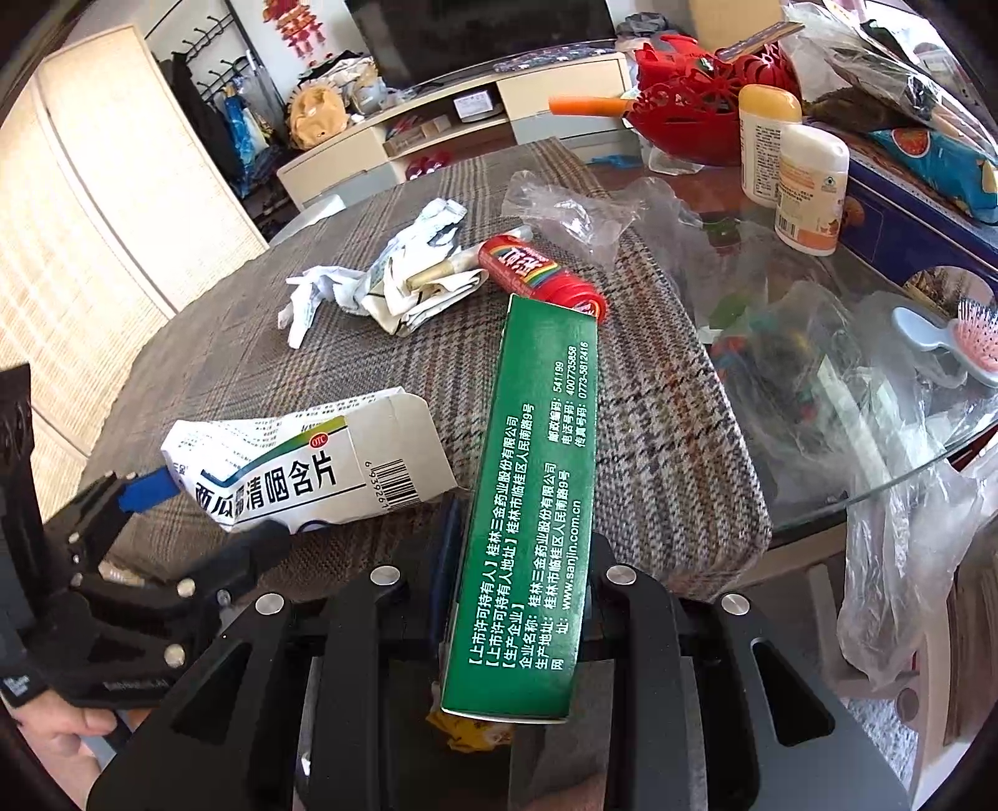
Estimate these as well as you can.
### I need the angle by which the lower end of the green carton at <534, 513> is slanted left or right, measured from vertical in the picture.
Left by 7°.

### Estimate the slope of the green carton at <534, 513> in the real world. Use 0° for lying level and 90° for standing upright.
2°.

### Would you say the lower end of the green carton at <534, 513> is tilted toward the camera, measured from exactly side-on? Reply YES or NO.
YES

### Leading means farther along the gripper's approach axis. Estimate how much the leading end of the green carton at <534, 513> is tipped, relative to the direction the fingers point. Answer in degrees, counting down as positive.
-43

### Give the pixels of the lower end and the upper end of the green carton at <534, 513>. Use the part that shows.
<503, 722> and <555, 299>

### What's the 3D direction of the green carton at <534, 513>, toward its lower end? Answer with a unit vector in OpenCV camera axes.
x=-0.15, y=0.83, z=-0.53

